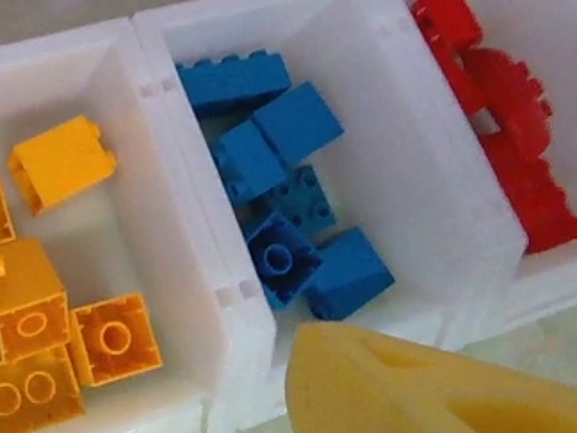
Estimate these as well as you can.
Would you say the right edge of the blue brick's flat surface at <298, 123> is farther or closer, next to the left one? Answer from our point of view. farther
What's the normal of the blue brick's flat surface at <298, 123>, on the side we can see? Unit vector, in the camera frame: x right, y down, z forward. [0.47, -0.19, -0.86]
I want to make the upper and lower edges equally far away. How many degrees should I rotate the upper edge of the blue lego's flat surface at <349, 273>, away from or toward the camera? turn it 7 degrees toward the camera
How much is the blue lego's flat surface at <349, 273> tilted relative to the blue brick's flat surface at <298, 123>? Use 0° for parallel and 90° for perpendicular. 2 degrees
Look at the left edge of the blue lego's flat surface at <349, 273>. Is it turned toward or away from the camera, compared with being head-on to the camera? toward
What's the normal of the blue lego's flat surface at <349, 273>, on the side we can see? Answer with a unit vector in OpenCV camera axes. [0.48, -0.17, -0.86]
